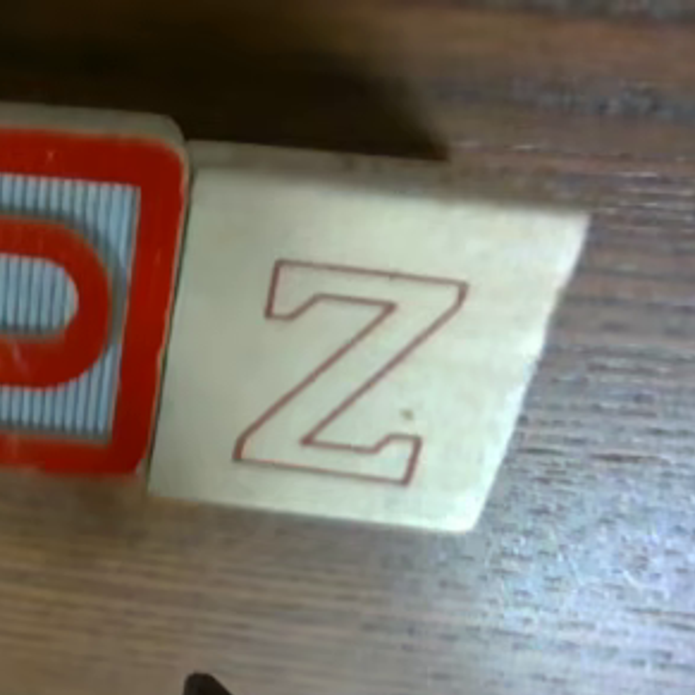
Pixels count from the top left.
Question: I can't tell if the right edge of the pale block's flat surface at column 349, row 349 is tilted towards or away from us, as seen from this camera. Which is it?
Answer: Away

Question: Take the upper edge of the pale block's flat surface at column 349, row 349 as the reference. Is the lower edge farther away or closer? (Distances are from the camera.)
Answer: Farther away

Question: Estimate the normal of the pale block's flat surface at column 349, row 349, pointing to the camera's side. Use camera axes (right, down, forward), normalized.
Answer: (0.20, 0.38, -0.90)

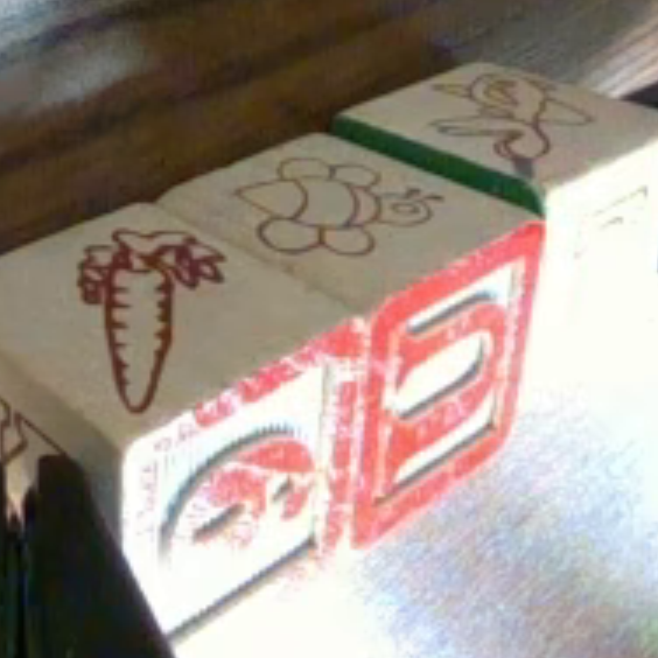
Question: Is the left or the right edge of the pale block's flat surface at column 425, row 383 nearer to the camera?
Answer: Left

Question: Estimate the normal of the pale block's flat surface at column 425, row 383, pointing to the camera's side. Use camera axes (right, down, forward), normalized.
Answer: (0.76, 0.40, -0.51)

